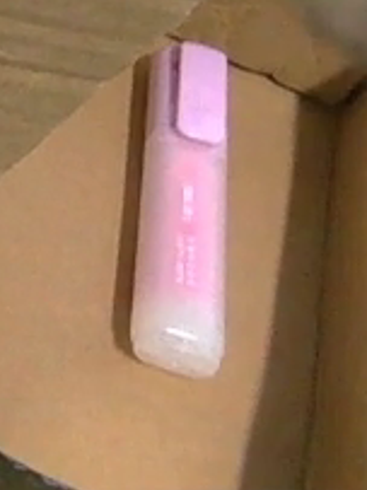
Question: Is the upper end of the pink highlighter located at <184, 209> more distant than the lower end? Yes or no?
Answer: Yes.

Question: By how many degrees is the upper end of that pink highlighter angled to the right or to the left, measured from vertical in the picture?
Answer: 3° right.

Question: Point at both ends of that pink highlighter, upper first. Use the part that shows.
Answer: <193, 44> and <174, 374>

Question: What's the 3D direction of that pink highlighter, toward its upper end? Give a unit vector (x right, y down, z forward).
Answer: x=0.05, y=-0.82, z=0.57

